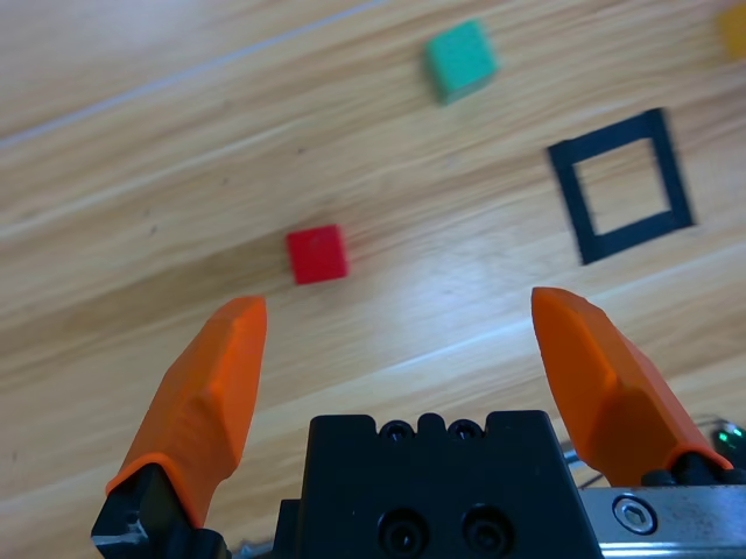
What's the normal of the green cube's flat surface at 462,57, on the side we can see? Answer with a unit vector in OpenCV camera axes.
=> [-0.02, 0.05, -1.00]
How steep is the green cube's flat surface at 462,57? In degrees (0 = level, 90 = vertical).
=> 2°
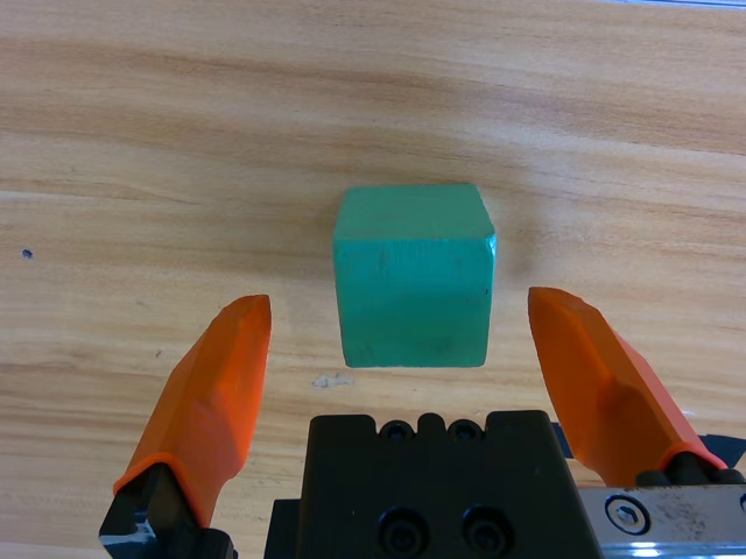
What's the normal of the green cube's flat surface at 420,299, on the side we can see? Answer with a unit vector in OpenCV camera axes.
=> [-0.05, 0.47, -0.88]
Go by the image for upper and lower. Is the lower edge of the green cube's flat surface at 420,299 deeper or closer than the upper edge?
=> deeper
